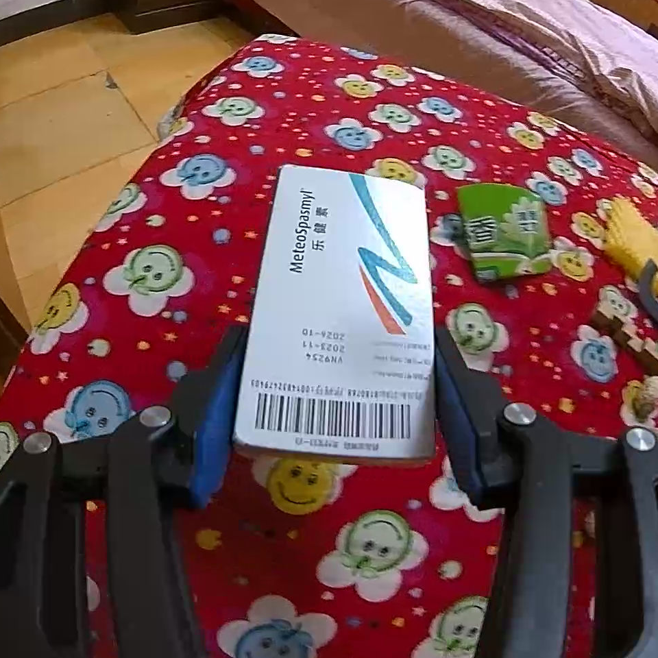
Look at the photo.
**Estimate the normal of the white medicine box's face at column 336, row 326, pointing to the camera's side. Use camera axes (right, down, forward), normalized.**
[0.13, -0.36, -0.92]

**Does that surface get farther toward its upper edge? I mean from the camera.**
Yes

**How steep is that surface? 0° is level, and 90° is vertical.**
8 degrees

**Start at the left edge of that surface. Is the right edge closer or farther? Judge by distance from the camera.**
Farther

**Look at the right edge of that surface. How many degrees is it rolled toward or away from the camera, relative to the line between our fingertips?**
8 degrees away from the camera

